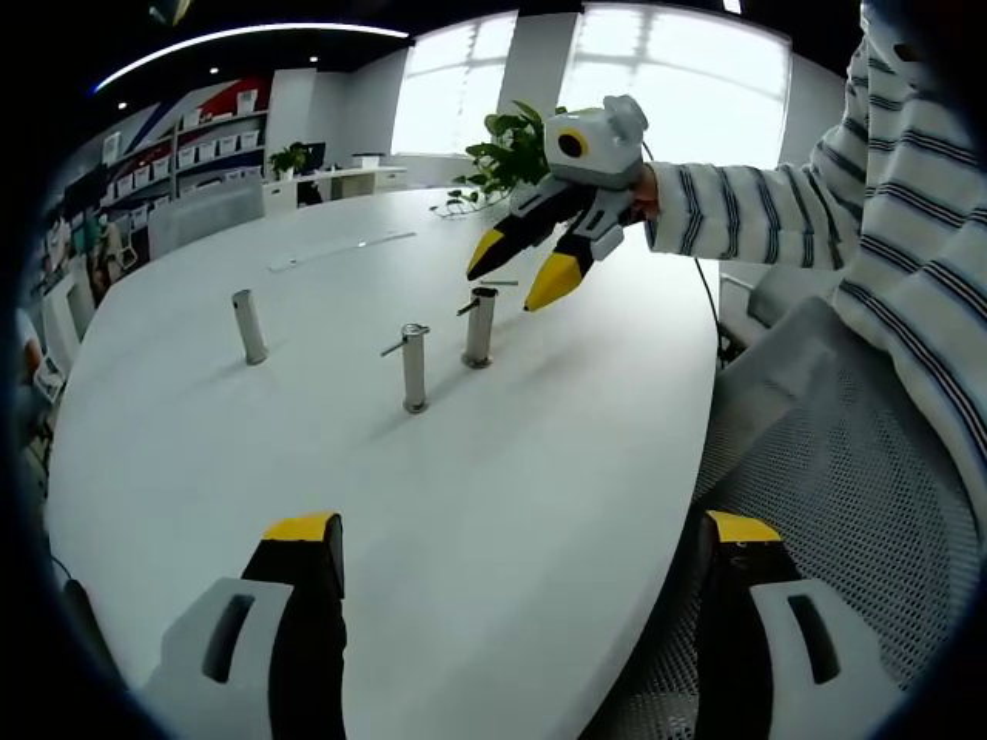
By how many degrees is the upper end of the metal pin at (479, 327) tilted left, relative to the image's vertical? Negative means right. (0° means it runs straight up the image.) -8
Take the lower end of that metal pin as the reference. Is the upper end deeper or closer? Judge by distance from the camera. Closer
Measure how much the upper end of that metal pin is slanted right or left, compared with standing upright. 1° right
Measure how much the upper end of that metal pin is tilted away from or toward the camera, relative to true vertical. 1° toward
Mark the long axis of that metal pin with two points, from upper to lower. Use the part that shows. (485, 287) and (474, 368)
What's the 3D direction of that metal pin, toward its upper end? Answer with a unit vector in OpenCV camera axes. [0.14, -0.78, -0.61]
